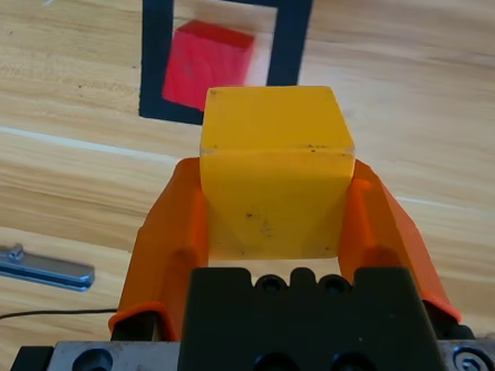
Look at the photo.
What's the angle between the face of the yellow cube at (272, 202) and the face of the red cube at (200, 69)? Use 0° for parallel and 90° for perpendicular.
17 degrees
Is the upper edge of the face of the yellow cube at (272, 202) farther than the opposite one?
no
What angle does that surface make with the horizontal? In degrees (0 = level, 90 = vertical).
12 degrees
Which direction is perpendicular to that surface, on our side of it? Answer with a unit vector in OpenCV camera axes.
x=0.02, y=0.62, z=-0.79
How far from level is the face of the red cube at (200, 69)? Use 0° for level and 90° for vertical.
5 degrees
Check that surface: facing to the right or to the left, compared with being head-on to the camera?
left
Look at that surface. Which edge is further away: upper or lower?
lower
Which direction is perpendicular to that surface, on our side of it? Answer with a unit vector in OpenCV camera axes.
x=-0.19, y=0.42, z=-0.89
